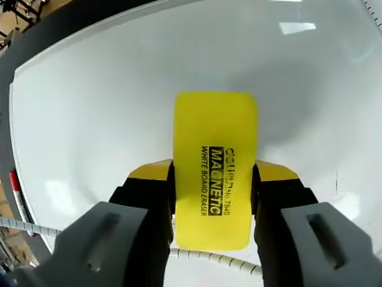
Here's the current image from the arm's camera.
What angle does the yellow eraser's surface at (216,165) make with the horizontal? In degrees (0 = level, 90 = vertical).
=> 5 deg
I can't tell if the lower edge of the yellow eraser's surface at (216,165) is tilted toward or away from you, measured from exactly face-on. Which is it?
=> away
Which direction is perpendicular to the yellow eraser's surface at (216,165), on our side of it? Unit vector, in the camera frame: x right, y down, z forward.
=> (-0.06, 0.08, -1.00)
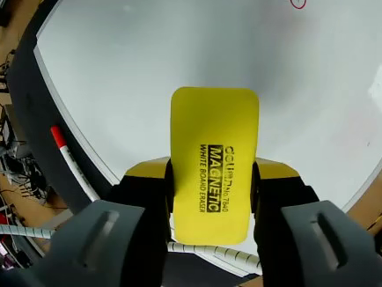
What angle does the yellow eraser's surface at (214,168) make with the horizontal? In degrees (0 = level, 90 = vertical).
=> 6 deg
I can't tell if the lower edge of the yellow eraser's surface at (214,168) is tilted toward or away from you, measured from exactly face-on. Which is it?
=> away
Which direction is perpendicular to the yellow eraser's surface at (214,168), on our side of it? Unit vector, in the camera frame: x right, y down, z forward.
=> (-0.10, 0.19, -0.98)
